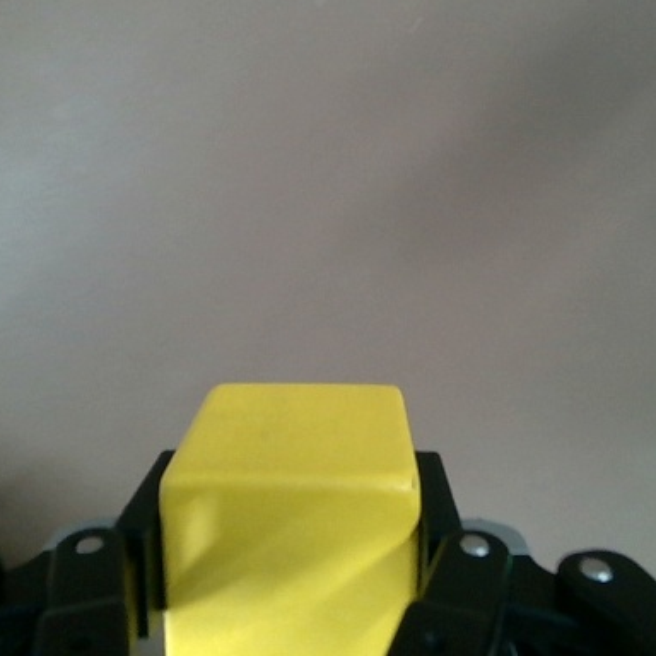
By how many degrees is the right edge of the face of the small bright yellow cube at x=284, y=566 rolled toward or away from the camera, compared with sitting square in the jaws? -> 0°
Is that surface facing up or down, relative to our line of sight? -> Down
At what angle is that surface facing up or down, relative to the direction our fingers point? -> Down by 3°
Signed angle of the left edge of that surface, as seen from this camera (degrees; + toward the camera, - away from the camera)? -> -5
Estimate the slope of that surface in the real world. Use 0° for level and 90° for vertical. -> 8°
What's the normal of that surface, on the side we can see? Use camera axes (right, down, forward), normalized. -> [-0.01, 0.28, -0.96]
